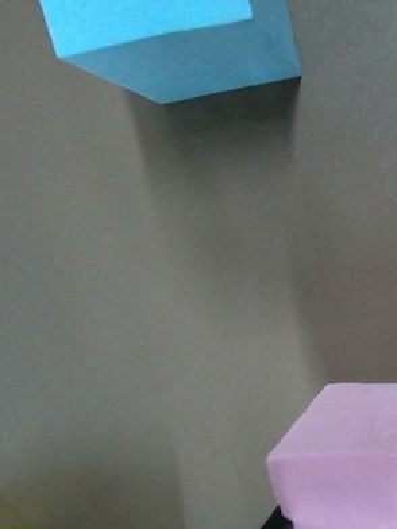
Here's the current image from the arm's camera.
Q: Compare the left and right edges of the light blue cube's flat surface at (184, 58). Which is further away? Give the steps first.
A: Normal (right, down, forward): [0.22, 0.97, -0.02]
Result: the right edge
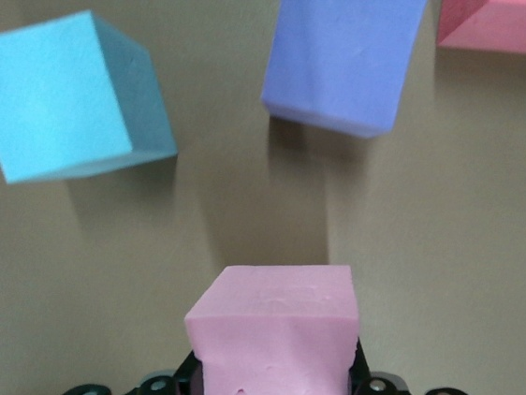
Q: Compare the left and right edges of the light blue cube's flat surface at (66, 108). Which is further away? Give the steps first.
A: Normal (right, down, forward): [-0.09, 0.10, -0.99]
Result: the left edge
